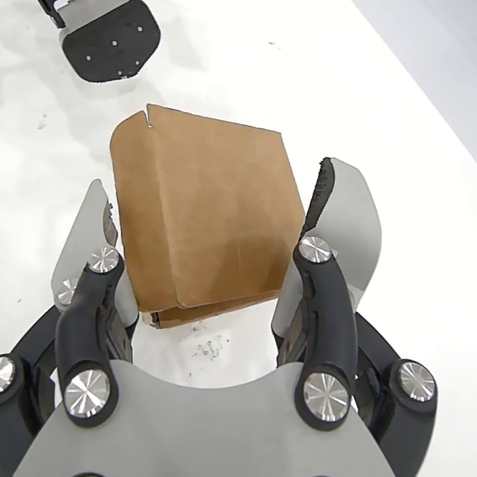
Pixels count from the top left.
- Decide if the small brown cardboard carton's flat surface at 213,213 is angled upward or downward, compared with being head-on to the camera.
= up
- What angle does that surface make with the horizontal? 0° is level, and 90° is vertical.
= 22 degrees
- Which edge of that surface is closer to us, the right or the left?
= left
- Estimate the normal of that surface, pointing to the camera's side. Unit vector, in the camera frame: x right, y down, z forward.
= (0.59, -0.28, -0.76)
